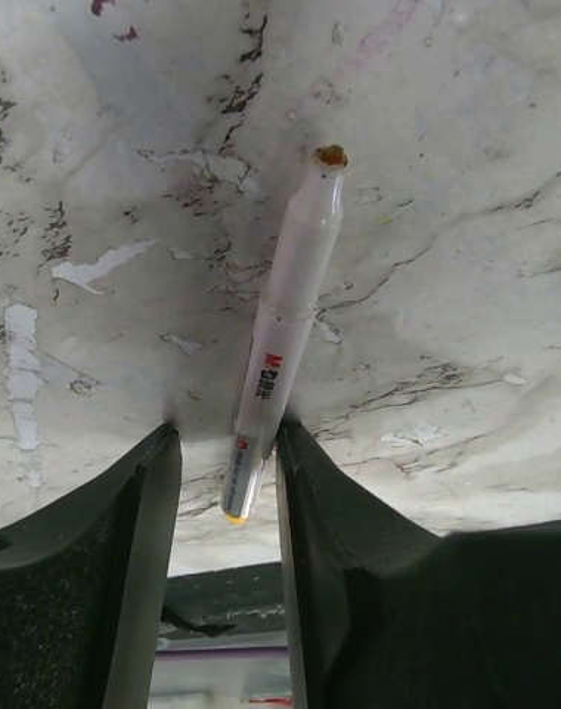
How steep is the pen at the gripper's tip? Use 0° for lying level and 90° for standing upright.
2 degrees

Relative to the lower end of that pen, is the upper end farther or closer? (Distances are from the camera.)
closer

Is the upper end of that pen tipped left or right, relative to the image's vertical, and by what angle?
15 degrees right

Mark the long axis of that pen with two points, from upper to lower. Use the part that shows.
(x=331, y=144) and (x=231, y=521)

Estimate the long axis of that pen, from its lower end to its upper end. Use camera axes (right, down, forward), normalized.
[0.17, -0.61, -0.78]

